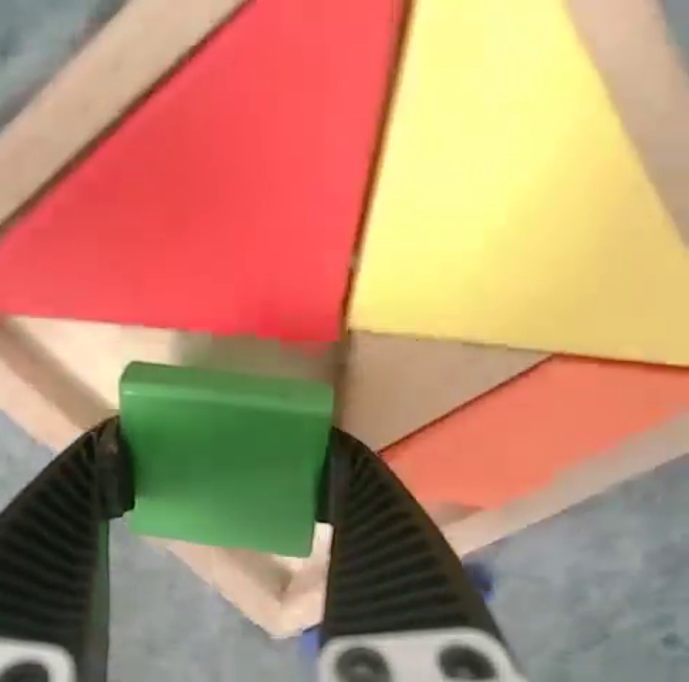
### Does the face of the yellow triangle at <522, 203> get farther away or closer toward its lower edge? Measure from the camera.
Farther away.

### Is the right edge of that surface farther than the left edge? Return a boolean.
True

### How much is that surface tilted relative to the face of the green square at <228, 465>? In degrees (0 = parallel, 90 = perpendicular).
6 degrees.

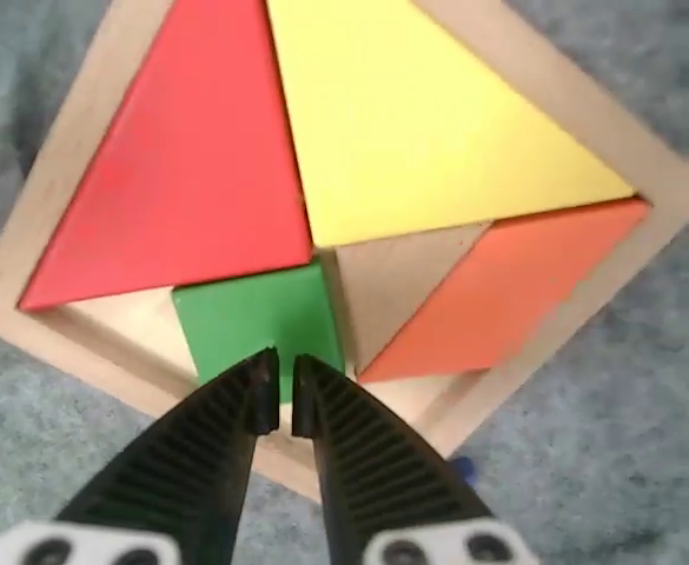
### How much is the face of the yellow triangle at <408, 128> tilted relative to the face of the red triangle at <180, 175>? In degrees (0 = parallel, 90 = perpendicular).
3 degrees.

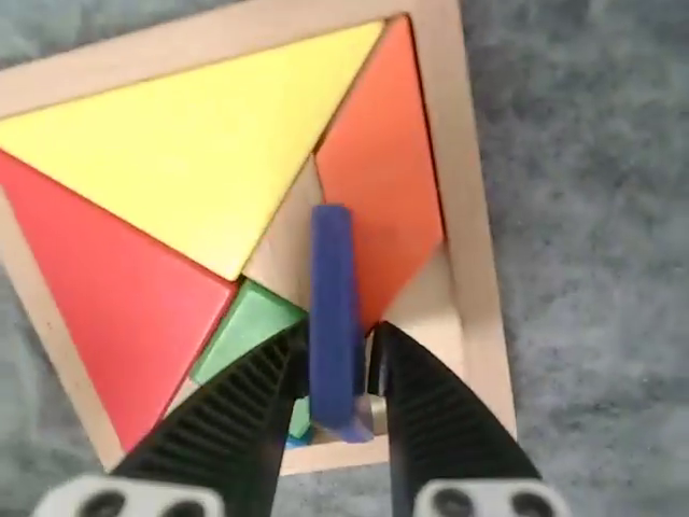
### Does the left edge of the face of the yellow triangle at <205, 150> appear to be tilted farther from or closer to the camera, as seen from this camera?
Farther.

